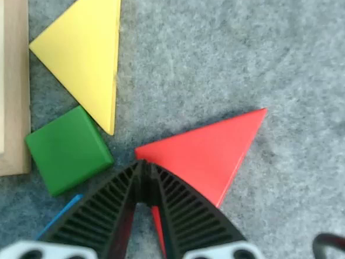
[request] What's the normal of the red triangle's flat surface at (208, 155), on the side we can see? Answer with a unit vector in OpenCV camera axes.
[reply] x=-0.08, y=-0.14, z=-0.99
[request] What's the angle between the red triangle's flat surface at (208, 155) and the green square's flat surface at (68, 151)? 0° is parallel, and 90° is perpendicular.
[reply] 1°.
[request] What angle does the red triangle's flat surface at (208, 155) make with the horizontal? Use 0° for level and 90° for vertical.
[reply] 2°.
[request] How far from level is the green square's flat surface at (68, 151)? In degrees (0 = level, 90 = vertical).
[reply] 3°.
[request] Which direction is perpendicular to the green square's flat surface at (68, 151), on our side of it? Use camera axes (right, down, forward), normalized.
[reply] x=-0.07, y=-0.15, z=-0.99
